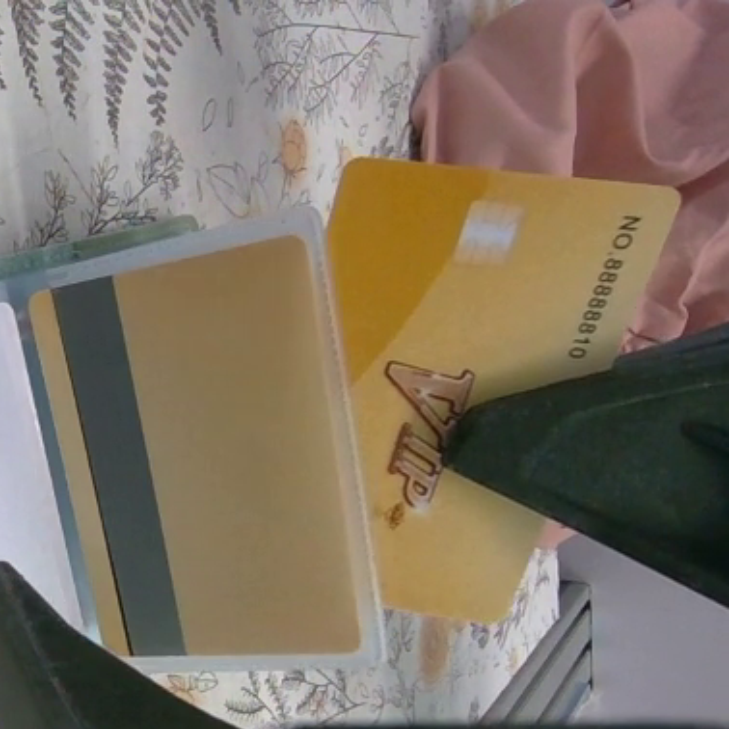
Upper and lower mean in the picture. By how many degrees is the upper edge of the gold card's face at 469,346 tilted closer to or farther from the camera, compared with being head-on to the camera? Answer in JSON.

{"direction": "closer", "degrees": 13}

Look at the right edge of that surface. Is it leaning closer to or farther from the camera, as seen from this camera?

Farther.

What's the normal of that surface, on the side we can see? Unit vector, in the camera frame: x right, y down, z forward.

[0.29, 0.22, -0.93]

